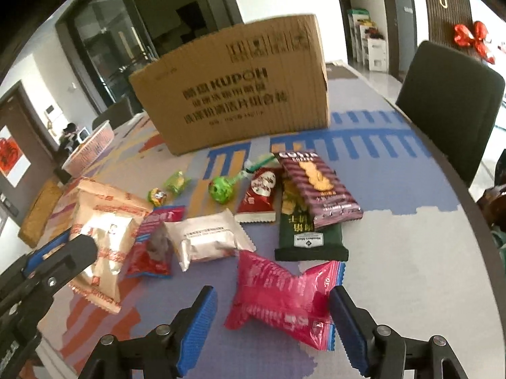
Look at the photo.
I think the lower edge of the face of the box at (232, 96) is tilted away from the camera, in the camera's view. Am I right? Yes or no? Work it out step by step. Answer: Normal (right, down, forward): x=-0.12, y=0.75, z=-0.65
Result: Yes
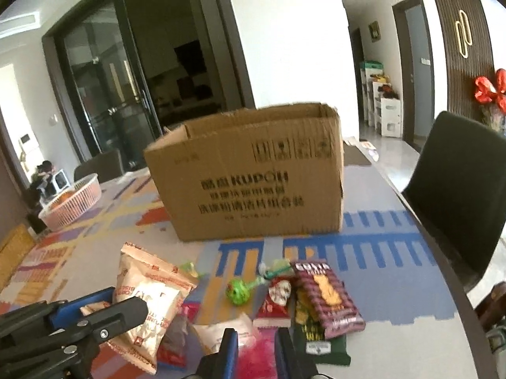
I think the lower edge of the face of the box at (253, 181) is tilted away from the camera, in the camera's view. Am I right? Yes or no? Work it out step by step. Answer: Normal (right, down, forward): x=-0.15, y=0.49, z=-0.86
Result: Yes
